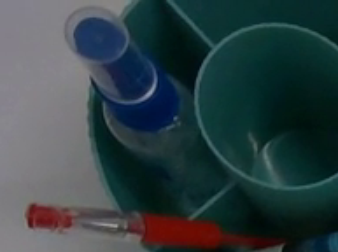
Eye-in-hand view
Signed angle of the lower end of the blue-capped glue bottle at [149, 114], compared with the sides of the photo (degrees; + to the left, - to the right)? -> -35
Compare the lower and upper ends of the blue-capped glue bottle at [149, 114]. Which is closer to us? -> The upper end.
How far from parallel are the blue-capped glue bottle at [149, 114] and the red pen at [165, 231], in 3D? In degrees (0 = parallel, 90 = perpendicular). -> 42°.
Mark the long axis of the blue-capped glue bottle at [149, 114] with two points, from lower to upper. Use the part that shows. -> [209, 201] and [77, 10]
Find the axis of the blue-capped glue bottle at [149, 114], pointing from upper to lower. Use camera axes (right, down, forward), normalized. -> (0.31, 0.54, 0.78)
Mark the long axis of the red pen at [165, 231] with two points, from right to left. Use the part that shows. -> [282, 247] and [26, 212]
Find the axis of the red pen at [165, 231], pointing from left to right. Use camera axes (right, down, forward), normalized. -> (0.85, 0.16, 0.50)
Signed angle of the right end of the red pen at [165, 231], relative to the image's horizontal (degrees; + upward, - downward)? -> -8
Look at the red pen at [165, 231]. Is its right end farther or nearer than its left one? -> Farther.
